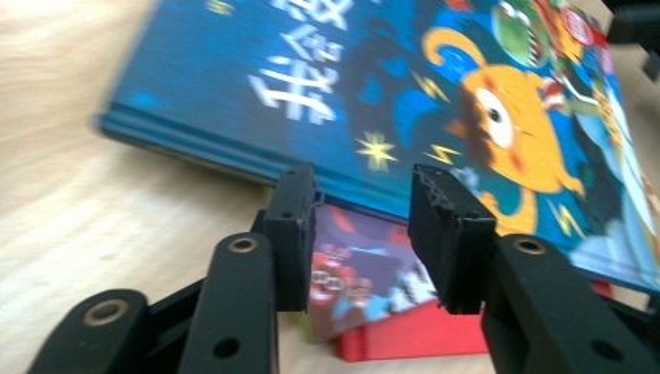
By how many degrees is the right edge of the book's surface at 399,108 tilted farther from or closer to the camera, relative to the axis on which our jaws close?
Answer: 20 degrees farther from the camera
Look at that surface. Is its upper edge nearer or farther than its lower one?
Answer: farther
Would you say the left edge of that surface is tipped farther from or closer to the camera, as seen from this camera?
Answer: closer to the camera
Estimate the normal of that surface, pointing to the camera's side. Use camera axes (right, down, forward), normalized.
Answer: (0.34, -0.32, -0.88)
